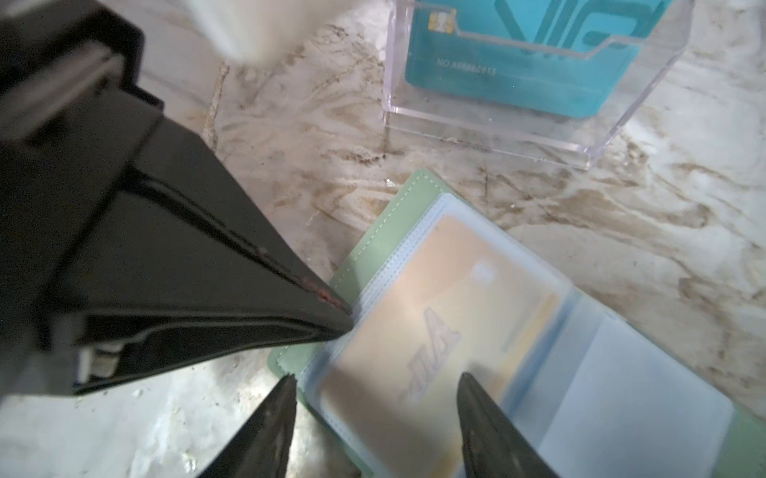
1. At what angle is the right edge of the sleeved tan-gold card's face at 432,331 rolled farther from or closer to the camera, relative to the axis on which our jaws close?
6° closer
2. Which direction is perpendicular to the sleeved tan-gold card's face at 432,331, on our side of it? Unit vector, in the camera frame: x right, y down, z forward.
(-0.07, -0.28, -0.96)
